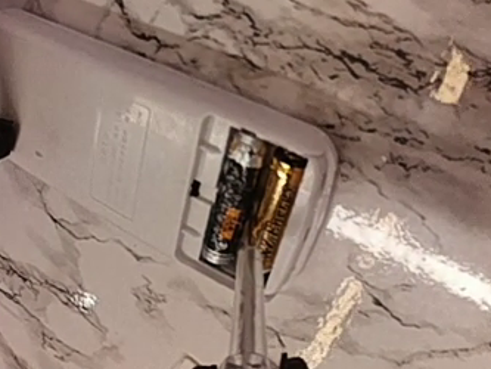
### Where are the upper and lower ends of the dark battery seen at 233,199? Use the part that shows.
251,132 and 215,265

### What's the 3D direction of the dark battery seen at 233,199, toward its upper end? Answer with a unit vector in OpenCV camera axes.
x=0.24, y=-0.87, z=-0.44

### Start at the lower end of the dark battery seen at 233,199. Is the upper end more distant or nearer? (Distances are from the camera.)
nearer

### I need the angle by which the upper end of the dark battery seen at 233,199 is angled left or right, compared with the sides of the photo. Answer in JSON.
{"direction": "right", "degrees": 15}

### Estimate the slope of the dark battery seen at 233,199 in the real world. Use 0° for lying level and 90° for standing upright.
2°

